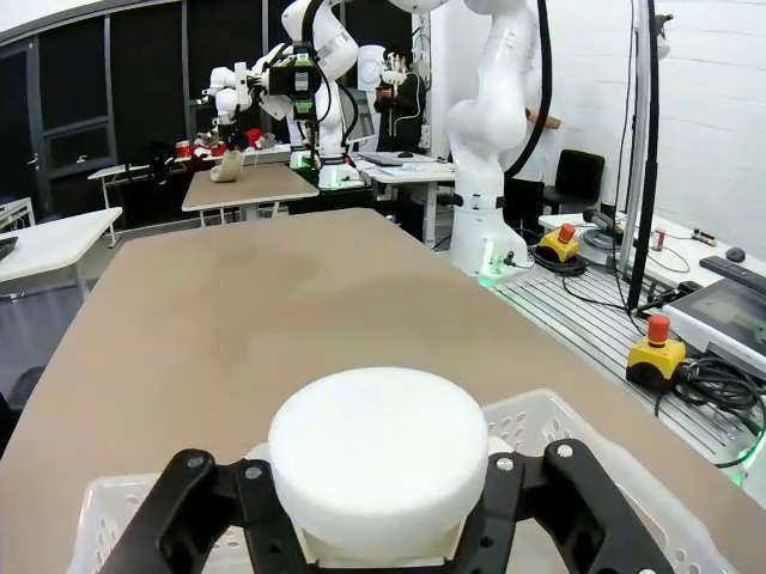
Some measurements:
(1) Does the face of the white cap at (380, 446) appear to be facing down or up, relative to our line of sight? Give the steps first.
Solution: Normal (right, down, forward): x=-0.06, y=-0.90, z=-0.44
Result: Up
